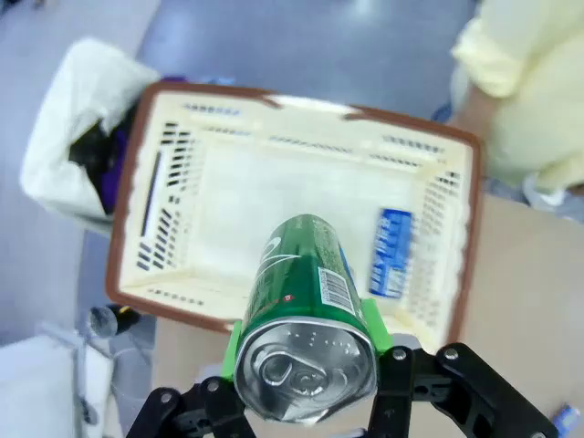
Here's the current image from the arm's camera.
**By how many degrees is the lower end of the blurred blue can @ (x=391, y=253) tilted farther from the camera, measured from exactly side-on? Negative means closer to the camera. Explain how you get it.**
Ends: lower (x=385, y=298); upper (x=396, y=209)
Axis, upper to lower (right, down, forward): [-0.14, 0.98, -0.11]
Result: -3

